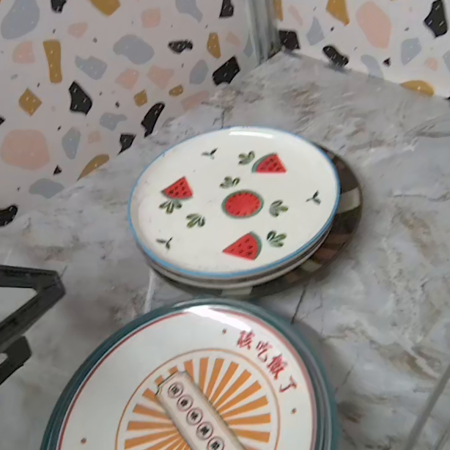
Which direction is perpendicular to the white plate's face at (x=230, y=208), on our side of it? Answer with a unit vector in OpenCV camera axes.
(-0.13, -0.72, -0.68)
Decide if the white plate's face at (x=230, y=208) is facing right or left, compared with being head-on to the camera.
left
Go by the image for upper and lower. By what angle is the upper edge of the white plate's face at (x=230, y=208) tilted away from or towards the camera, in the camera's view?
49° away from the camera
